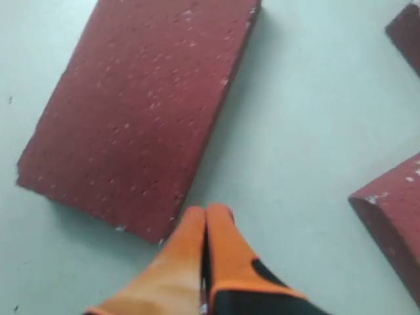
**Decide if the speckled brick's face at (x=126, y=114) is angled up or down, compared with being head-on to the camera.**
Up.

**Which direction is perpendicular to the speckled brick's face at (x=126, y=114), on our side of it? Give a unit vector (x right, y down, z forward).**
(-0.01, -0.11, -0.99)

